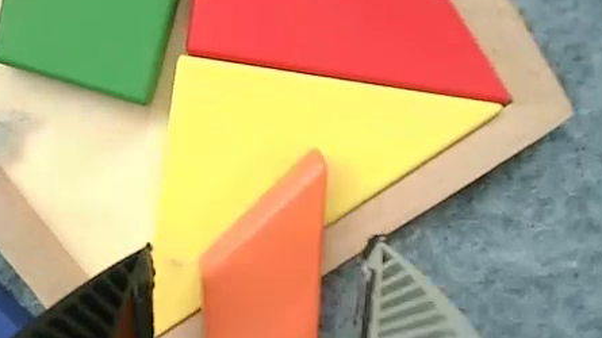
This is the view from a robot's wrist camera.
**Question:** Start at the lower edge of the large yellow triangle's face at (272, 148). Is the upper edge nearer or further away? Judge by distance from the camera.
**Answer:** nearer

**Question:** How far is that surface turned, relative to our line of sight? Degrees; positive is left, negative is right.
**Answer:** -3

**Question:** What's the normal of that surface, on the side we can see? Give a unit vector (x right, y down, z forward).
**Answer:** x=0.10, y=0.21, z=-0.97

